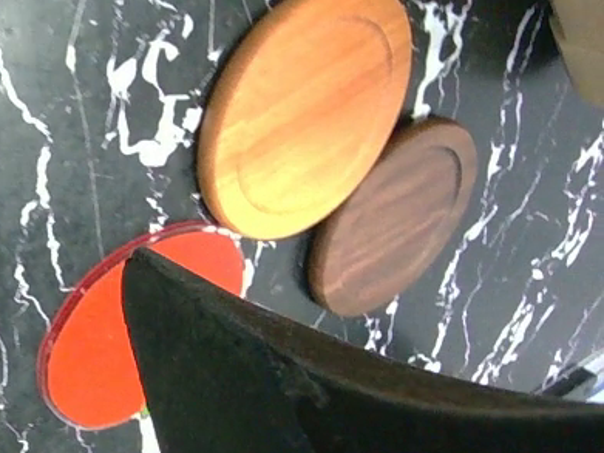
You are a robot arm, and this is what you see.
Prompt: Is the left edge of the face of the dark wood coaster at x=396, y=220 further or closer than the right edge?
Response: Closer

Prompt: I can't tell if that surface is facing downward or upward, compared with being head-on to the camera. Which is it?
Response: Downward

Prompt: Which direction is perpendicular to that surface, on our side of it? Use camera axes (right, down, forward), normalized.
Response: x=0.75, y=0.45, z=-0.48

